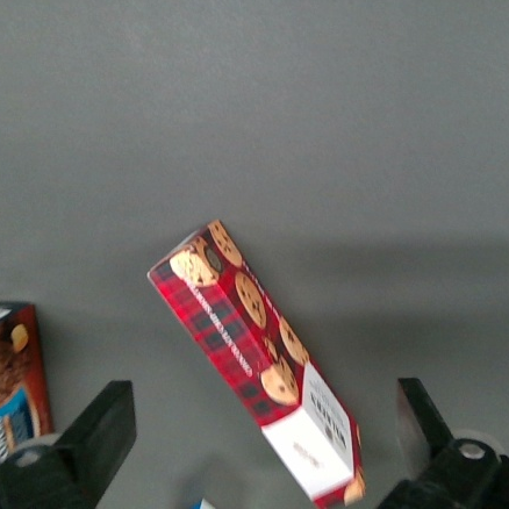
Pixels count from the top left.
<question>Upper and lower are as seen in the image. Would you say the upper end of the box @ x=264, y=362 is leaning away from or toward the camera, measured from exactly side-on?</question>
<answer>toward</answer>
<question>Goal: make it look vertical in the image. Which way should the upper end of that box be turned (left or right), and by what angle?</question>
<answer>turn it right by 35 deg</answer>
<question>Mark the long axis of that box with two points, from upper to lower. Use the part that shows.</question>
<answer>x=179, y=242 and x=360, y=497</answer>
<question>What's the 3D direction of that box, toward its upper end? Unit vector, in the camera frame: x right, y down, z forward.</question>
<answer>(-0.55, -0.82, -0.14)</answer>
